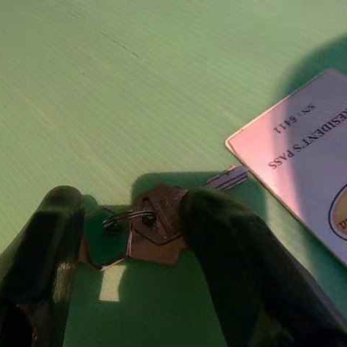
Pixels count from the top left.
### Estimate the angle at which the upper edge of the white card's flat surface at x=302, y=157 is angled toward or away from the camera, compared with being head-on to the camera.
29 deg away from the camera

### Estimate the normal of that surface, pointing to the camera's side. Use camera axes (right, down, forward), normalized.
[-0.13, -0.43, -0.90]

